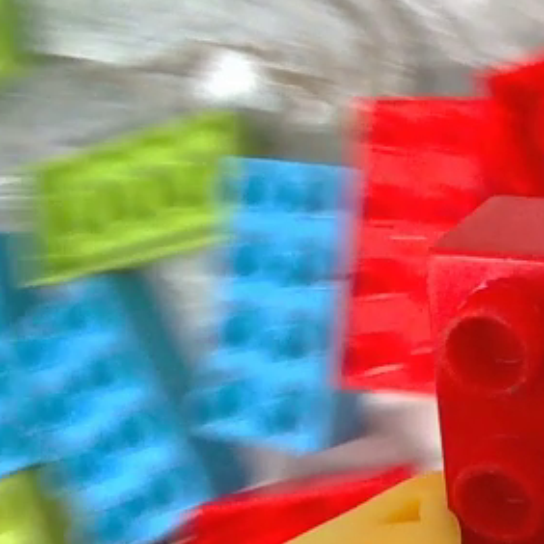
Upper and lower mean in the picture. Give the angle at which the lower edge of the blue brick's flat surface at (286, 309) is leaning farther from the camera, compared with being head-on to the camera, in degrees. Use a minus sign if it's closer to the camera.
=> 3
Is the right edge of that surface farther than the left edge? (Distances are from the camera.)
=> Nope
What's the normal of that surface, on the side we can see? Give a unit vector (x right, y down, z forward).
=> [-0.61, -0.01, -0.79]
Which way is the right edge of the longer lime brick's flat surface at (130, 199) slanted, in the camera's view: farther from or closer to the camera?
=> Closer
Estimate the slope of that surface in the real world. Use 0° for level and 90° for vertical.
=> 3 degrees
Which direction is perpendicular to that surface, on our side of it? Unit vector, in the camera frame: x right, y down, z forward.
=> [-0.60, 0.03, -0.80]
